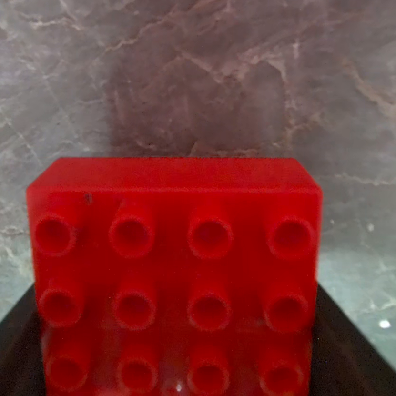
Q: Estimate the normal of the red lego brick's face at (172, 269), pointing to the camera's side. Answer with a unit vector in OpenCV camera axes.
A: x=0.03, y=0.40, z=-0.92
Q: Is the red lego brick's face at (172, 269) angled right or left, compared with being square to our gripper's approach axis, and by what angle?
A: left by 2°
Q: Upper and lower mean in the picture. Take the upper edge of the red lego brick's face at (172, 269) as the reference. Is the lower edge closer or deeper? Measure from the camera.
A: deeper
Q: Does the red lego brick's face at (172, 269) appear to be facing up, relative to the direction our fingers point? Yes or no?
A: yes
